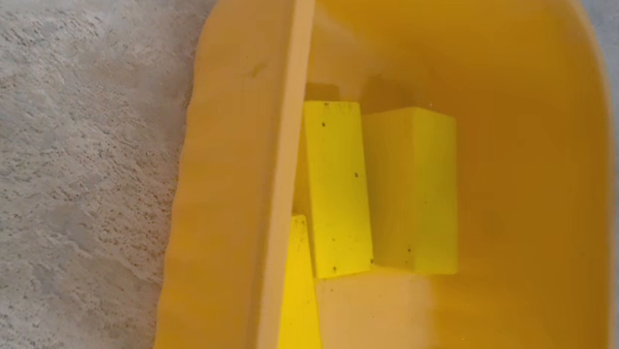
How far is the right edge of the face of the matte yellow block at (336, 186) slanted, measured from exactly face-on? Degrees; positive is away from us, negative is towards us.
54

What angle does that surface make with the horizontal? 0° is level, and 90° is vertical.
5 degrees

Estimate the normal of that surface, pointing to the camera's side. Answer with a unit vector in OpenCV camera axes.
[0.78, -0.05, -0.62]

